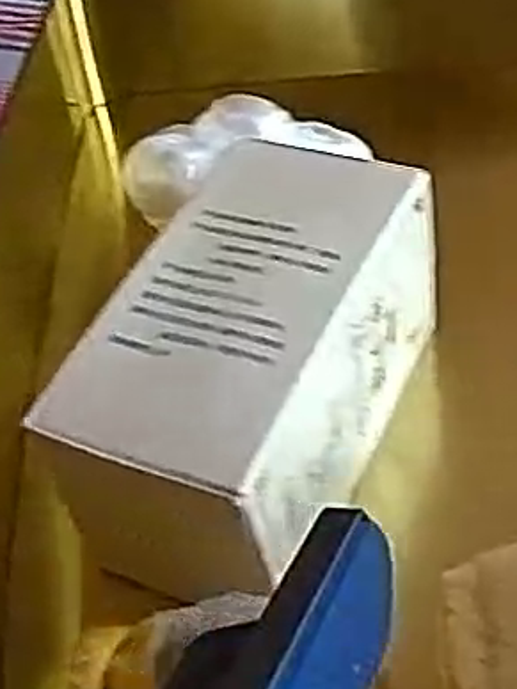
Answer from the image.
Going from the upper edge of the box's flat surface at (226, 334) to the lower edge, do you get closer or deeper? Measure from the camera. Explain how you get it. Normal (right, down, forward): (-0.16, -0.68, -0.72)
Result: Closer
